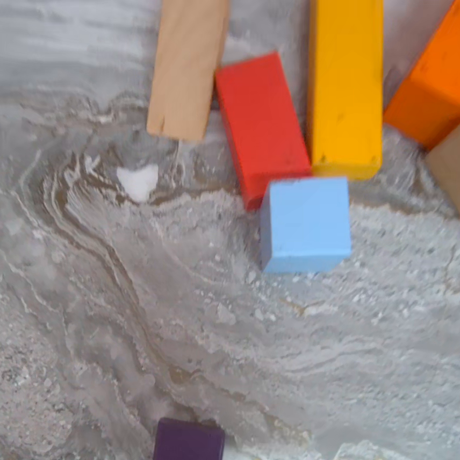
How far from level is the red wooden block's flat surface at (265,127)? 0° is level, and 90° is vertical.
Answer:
0°
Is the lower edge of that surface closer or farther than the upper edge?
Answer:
Closer
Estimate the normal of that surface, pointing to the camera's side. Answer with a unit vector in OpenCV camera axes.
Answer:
x=0.04, y=-0.30, z=-0.95
